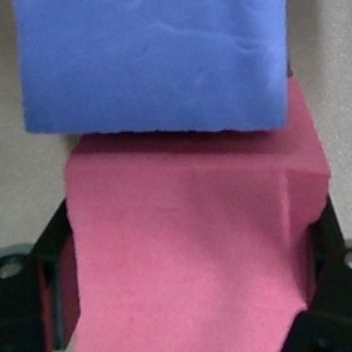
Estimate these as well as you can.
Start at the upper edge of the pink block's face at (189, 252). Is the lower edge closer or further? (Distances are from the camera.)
further
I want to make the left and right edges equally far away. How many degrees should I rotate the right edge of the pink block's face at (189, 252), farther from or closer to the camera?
turn it farther from the camera by 7 degrees
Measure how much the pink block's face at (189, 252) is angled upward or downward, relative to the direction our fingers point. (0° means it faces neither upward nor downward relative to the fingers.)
downward by 2 degrees
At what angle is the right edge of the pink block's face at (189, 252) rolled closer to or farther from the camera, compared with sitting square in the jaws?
closer to the camera by 2 degrees
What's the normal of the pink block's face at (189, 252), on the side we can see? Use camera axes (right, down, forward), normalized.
[-0.12, 0.44, -0.89]
